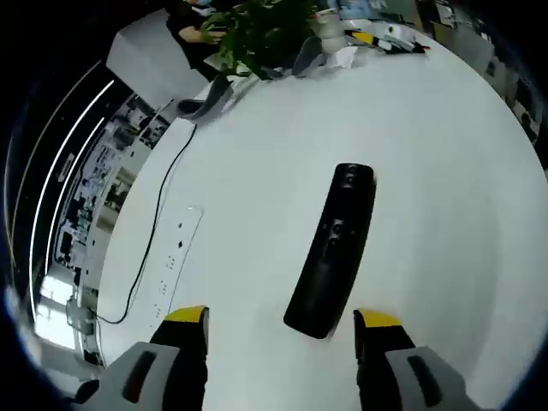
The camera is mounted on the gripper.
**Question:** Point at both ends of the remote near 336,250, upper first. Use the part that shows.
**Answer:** 359,163 and 303,334

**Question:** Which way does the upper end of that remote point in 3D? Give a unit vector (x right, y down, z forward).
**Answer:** [0.37, -0.89, 0.27]

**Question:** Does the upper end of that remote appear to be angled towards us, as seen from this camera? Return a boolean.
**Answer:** False

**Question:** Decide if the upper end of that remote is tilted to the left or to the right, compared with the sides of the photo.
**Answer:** Right.

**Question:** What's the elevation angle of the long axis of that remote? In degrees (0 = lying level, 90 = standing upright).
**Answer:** 1 degree.

